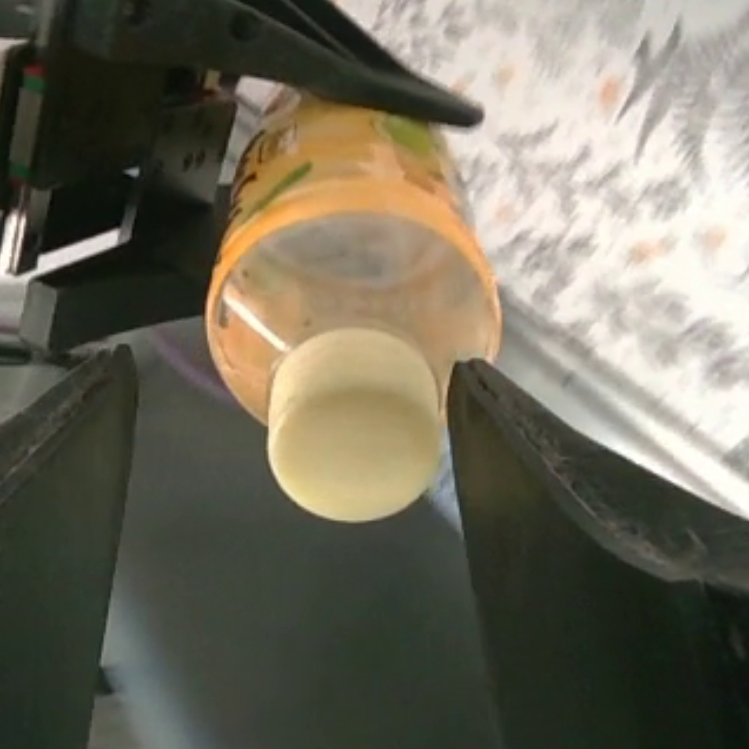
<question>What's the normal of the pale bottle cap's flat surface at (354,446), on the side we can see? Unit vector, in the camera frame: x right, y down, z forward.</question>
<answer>(-0.03, 0.30, -0.95)</answer>
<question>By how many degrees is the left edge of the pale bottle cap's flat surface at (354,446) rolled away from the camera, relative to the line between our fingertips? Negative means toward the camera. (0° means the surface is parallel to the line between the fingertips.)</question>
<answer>6</answer>
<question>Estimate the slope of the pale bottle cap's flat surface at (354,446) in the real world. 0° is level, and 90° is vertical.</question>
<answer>48°</answer>
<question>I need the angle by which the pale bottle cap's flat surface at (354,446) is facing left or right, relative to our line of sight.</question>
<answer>left by 3°</answer>
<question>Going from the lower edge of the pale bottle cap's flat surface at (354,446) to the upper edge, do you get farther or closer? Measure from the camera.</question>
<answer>closer</answer>
